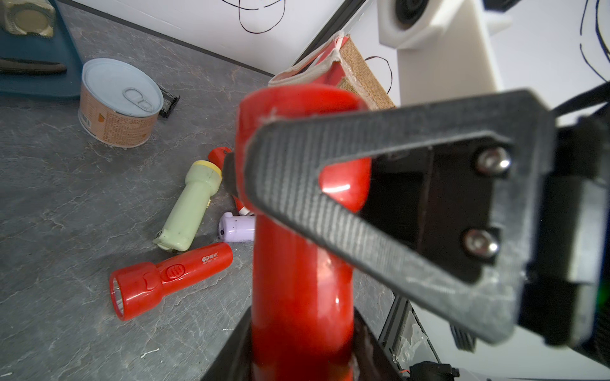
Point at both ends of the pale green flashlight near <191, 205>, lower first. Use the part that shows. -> <170, 251> and <211, 162>
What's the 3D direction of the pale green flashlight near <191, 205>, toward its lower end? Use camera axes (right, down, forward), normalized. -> (-0.09, 0.80, -0.60)
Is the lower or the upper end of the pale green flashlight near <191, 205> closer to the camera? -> lower
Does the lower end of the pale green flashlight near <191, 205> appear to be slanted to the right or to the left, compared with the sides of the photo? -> left
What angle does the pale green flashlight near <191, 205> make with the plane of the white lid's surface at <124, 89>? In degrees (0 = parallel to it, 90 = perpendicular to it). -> 2°
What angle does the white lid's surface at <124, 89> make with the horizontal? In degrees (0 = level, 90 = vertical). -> 4°
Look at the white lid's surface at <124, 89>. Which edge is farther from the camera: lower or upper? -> upper
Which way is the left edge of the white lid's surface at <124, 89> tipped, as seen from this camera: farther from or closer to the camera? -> closer
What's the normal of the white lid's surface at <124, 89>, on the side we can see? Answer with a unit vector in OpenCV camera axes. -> (0.72, -0.39, -0.57)
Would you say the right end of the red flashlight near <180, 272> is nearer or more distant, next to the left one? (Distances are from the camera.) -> more distant
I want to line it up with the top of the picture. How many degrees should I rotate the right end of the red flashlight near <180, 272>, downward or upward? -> turn it 24° down
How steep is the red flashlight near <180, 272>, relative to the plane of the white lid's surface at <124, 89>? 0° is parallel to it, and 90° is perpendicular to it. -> 3°
